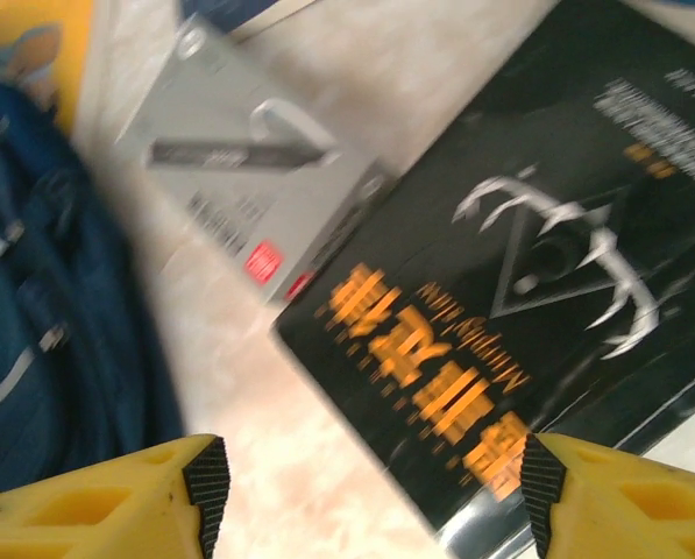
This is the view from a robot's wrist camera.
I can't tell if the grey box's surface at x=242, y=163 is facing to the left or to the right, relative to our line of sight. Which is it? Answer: Left.
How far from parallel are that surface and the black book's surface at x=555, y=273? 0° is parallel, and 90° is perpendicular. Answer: 1 degree.
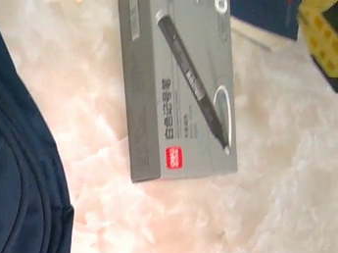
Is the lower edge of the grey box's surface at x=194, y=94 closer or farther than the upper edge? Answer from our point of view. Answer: Closer.
